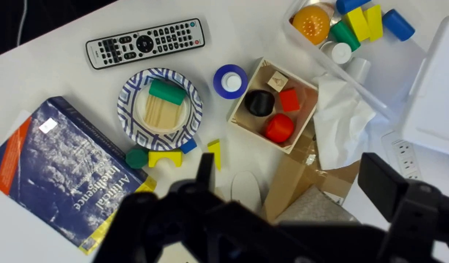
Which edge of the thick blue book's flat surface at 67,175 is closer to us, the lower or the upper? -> upper
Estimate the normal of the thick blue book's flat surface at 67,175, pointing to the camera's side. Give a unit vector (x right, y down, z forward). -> [0.11, 0.19, -0.98]
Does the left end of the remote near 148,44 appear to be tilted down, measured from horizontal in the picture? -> yes
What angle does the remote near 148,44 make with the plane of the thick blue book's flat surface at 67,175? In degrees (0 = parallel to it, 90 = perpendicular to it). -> 1 deg
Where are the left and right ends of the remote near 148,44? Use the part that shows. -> 88,58 and 202,31
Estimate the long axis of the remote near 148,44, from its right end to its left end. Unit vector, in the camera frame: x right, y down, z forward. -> [-0.97, 0.26, -0.03]
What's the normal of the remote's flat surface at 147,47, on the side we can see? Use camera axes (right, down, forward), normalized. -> [0.09, 0.20, -0.98]
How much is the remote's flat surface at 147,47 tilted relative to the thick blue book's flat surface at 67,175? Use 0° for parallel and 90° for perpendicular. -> 2 deg
